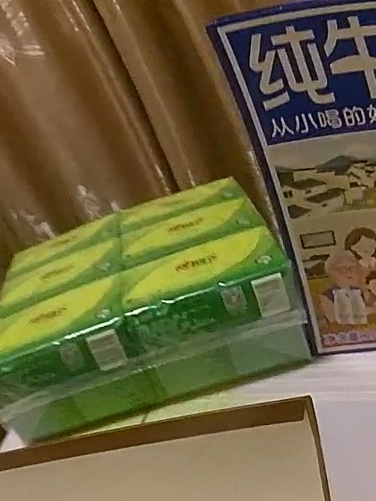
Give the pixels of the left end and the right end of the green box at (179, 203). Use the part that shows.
(118, 224) and (241, 184)
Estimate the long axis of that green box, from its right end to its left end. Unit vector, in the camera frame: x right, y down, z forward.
[-0.94, 0.33, -0.02]
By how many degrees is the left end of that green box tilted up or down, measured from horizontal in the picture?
18 degrees down
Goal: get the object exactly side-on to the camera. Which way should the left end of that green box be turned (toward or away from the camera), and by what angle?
turn it 2 degrees away from the camera
